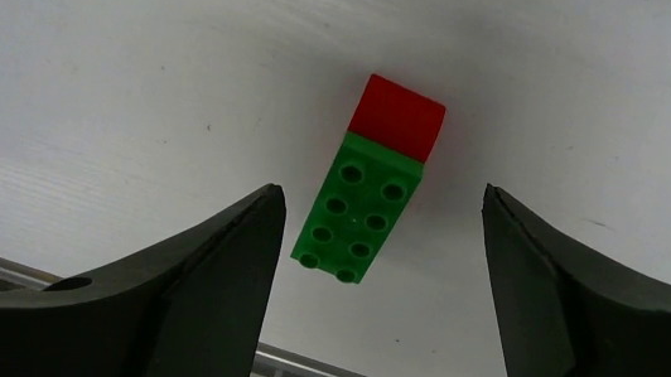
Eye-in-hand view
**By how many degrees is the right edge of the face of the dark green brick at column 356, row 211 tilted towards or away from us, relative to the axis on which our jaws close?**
4° towards

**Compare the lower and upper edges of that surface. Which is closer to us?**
upper

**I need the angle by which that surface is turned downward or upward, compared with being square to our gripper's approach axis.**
20° up

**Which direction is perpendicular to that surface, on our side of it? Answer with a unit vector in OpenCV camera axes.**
(-0.19, 0.59, -0.79)

